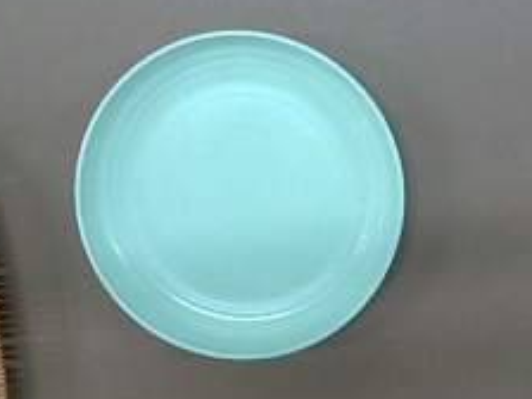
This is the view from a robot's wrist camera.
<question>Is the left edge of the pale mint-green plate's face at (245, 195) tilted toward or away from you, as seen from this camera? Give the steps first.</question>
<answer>Normal (right, down, forward): [-0.12, 0.15, -0.98]
Result: away from me</answer>
